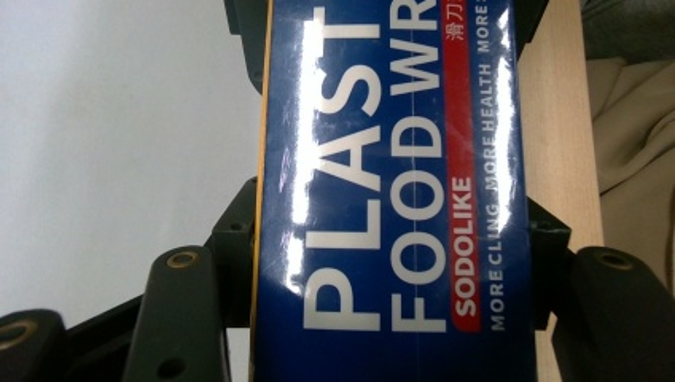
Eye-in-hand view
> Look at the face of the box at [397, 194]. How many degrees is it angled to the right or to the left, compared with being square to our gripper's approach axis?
6 deg to the left
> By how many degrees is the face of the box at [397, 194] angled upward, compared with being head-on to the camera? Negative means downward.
6
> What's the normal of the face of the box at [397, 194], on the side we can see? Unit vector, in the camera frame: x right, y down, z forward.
(-0.09, -0.12, -0.99)
